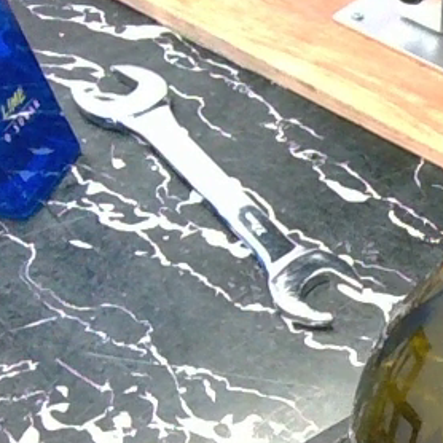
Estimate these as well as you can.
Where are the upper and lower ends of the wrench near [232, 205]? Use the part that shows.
[104, 71] and [338, 317]
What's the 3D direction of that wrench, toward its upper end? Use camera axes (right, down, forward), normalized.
x=-0.48, y=-0.58, z=0.66
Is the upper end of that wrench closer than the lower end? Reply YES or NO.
NO
